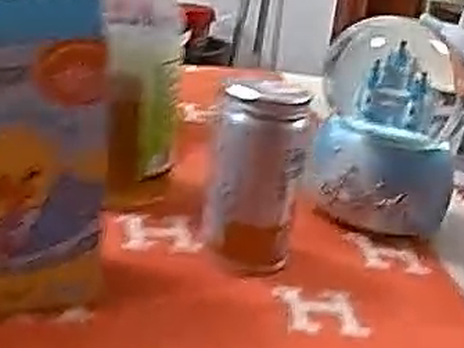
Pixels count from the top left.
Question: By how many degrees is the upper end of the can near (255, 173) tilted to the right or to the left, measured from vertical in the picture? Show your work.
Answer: Ends: upper (270, 76); lower (239, 271)
Result: 9 deg right

